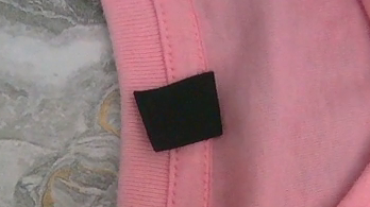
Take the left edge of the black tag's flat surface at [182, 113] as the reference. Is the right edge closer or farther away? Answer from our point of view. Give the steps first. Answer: Normal (right, down, forward): [0.22, -0.27, -0.94]
Result: farther away
